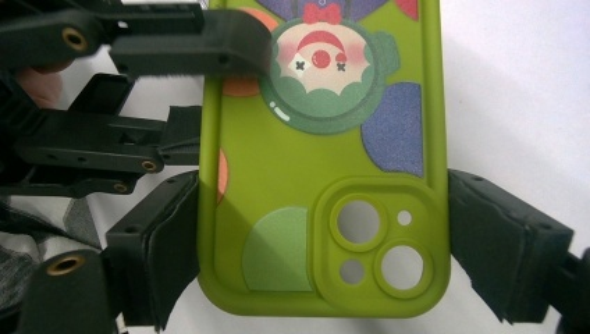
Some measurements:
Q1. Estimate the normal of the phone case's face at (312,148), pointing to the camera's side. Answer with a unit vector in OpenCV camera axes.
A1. [-0.04, -0.08, -1.00]

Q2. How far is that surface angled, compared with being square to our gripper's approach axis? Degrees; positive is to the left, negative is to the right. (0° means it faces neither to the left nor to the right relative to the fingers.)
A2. 3

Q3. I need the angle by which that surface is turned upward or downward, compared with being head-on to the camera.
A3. Up by 8 degrees.

